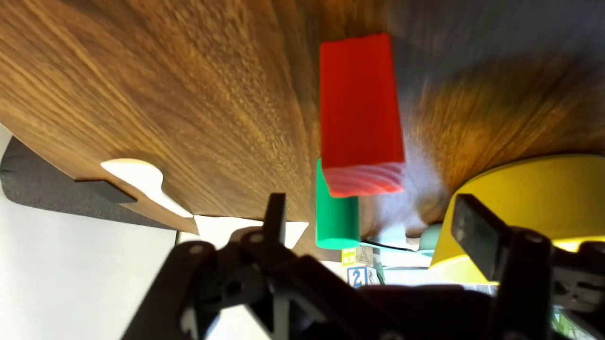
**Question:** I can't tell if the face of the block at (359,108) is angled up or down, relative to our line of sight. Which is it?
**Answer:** up

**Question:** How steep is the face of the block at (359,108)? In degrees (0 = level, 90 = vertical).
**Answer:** 89°

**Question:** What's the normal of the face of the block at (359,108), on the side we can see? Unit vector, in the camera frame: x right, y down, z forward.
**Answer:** [-0.18, -0.41, -0.89]

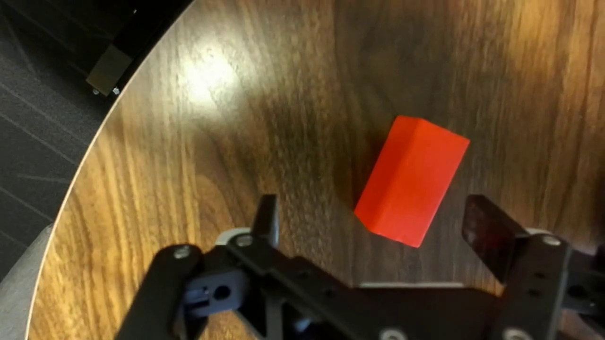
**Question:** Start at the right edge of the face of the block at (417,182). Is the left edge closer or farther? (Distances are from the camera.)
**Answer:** closer

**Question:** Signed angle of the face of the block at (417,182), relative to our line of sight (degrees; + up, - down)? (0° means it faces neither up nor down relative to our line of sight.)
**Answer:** -13

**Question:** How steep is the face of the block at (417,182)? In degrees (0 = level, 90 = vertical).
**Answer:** 1°

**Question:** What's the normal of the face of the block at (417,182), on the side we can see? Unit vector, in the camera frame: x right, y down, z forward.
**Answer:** [0.10, 0.17, -0.98]

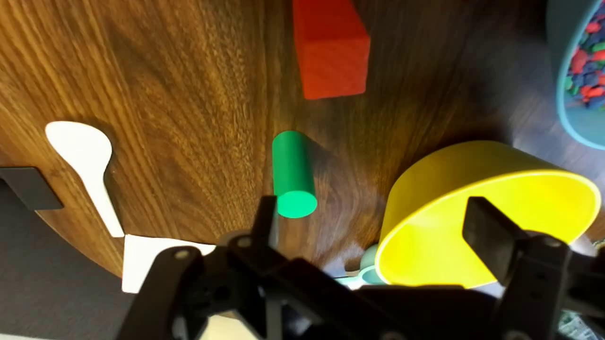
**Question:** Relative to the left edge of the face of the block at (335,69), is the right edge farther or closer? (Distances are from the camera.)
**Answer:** farther

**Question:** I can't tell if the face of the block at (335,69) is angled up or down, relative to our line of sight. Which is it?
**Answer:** down

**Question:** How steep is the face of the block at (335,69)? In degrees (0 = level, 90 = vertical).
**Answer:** 2°

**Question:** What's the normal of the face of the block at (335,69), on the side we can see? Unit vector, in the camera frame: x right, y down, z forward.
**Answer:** [0.12, 0.75, -0.65]

